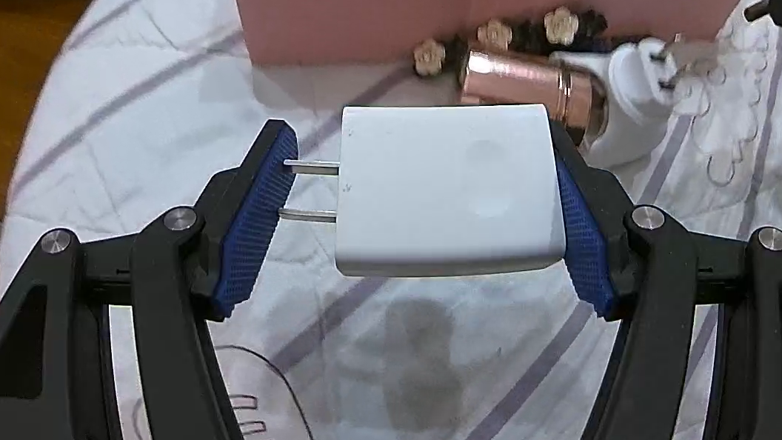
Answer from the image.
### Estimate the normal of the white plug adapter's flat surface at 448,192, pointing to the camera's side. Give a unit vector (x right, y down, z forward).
x=0.00, y=-0.25, z=-0.97

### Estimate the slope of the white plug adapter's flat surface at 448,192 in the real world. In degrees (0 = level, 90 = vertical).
6°.

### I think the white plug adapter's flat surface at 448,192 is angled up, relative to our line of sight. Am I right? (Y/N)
Y

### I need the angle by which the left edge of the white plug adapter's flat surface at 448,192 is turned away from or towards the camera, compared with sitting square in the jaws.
Towards by 1°.

